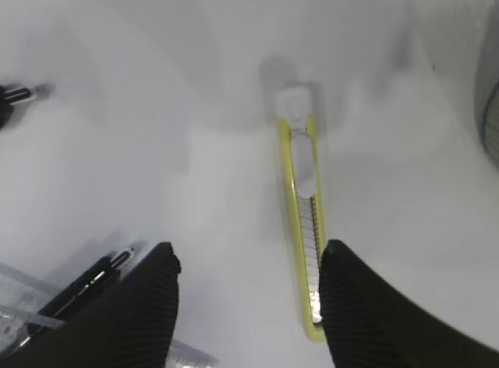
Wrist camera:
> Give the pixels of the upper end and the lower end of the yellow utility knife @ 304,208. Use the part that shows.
294,85 and 314,341
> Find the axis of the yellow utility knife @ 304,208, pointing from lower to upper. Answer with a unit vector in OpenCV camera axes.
(-0.12, -0.92, -0.38)
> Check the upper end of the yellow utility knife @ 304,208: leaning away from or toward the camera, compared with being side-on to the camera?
toward the camera
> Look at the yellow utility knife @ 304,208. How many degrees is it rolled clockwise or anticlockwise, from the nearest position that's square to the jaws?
anticlockwise by 7 degrees
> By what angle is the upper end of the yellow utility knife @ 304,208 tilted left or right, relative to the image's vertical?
left by 4 degrees
